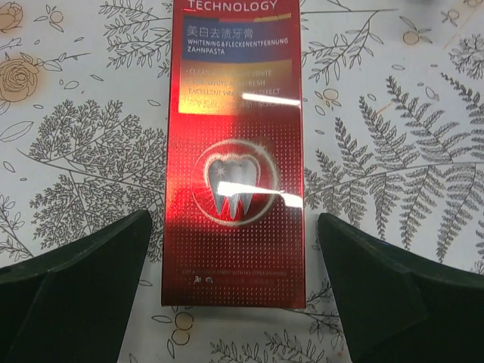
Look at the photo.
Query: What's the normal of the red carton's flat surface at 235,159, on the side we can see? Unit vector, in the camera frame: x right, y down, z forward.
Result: (-0.01, -0.13, -0.99)
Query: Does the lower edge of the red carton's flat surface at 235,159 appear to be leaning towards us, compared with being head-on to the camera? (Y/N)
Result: Y
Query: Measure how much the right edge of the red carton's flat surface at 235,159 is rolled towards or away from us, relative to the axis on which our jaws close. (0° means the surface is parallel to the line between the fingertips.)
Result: 1° towards
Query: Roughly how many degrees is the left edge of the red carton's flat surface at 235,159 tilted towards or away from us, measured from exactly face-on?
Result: 2° away
